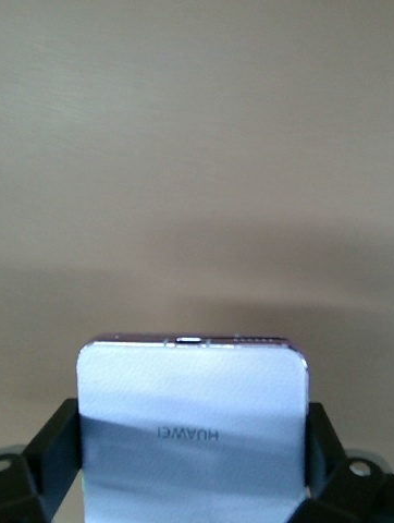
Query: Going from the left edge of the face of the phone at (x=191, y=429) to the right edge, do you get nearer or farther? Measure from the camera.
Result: Nearer
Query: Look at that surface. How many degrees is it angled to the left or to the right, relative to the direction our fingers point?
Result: Left by 5°
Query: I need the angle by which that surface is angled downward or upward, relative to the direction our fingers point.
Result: Up by 4°
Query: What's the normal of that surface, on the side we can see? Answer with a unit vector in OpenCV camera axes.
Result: [-0.14, 0.04, -0.99]
